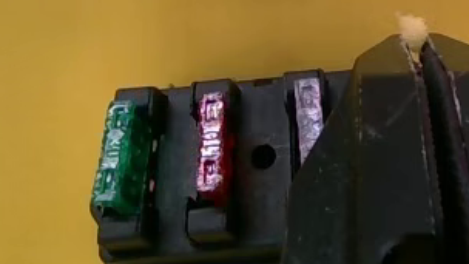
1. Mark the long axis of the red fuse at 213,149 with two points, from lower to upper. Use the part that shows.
214,208 and 213,93
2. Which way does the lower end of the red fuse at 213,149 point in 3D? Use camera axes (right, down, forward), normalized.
(0.05, 0.89, -0.45)
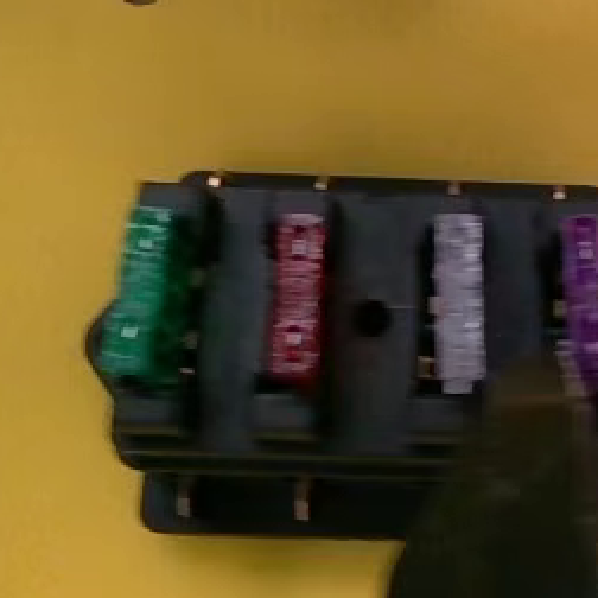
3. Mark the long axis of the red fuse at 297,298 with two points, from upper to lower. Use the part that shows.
304,215 and 289,382
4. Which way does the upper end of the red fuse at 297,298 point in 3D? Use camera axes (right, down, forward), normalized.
(0.08, -0.95, 0.31)
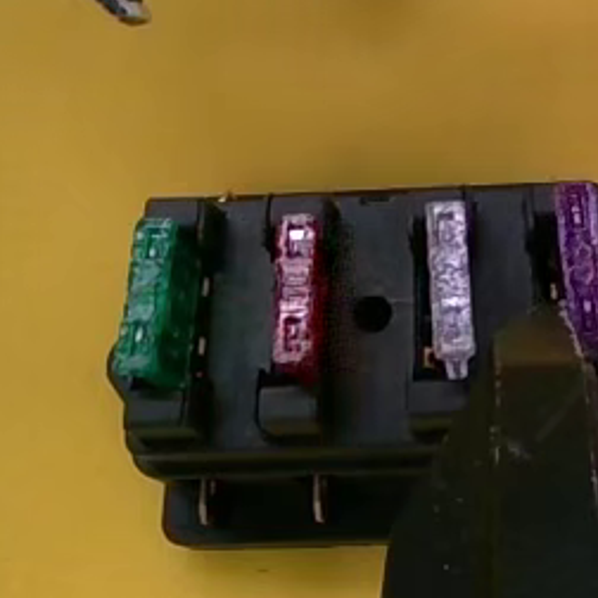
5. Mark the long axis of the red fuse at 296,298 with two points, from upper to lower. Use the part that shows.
296,214 and 297,383
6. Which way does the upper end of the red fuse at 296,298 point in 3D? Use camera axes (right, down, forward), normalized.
(-0.01, -0.93, 0.36)
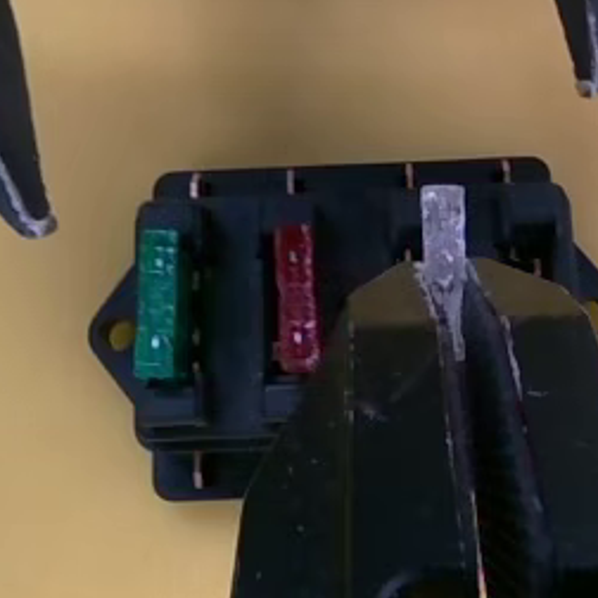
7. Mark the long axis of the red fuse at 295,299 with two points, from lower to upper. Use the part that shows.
298,374 and 292,226
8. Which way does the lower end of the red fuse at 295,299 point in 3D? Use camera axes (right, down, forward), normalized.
(0.04, 0.99, -0.12)
